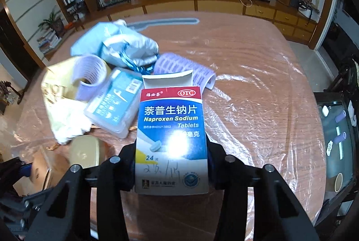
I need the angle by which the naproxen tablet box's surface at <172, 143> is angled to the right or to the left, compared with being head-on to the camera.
4° to the left.
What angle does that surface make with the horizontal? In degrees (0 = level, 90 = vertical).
4°.
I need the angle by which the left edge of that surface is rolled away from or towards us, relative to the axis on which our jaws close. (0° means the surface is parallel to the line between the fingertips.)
4° away from us.
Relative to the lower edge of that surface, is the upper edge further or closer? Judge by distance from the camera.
Further.
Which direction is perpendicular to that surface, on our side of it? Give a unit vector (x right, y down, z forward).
x=-0.02, y=-0.34, z=-0.94
